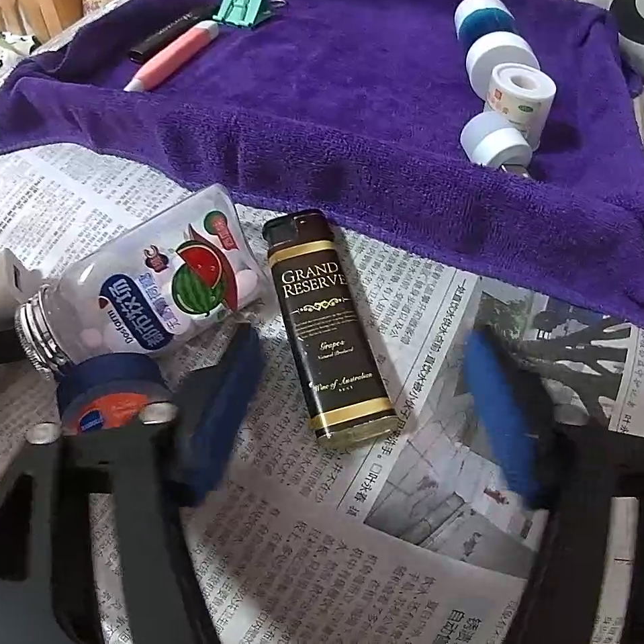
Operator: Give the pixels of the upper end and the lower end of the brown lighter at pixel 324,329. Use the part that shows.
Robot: 290,213 and 362,444
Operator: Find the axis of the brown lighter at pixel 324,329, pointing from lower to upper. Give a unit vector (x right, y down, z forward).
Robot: [-0.26, -0.86, 0.43]
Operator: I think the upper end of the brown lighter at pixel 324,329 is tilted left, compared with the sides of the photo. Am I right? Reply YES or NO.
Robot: YES
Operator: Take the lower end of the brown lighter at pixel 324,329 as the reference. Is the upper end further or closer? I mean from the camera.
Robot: further
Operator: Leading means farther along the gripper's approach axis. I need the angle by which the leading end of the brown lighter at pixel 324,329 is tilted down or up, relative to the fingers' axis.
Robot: up by 37°
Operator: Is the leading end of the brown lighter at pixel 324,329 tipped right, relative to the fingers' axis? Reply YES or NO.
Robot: NO
